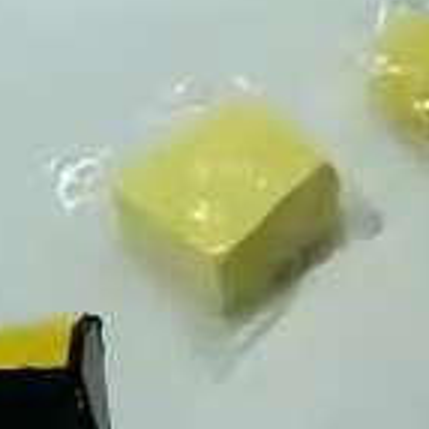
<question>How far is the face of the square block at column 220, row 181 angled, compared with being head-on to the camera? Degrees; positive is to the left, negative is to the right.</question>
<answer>5</answer>
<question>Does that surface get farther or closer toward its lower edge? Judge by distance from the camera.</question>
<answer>closer</answer>
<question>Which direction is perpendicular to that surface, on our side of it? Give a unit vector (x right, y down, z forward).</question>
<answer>(-0.07, -0.65, -0.76)</answer>
